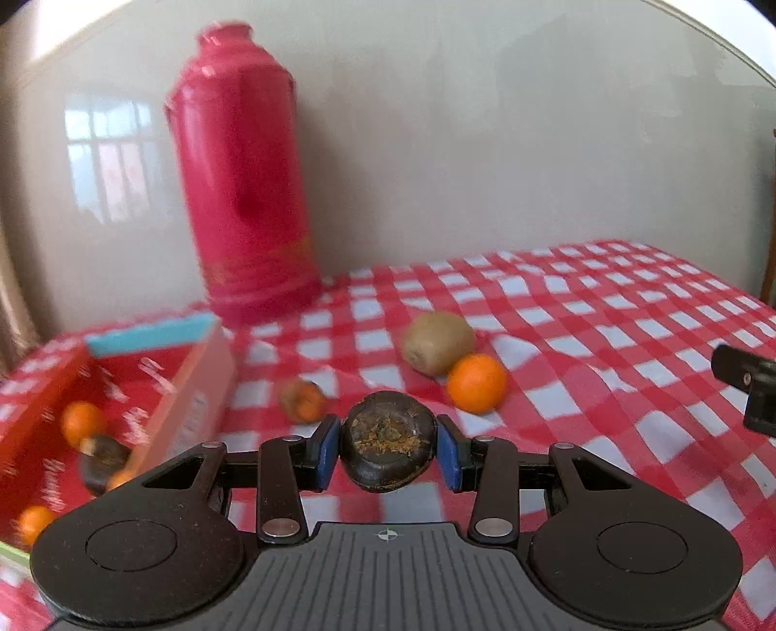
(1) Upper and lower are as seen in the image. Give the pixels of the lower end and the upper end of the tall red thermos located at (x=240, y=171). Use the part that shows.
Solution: (x=273, y=320) and (x=222, y=22)
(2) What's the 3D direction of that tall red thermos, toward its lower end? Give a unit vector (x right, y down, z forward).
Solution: (0.11, 0.89, 0.43)
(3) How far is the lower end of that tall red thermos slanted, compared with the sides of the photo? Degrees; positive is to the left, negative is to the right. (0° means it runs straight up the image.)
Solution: -10
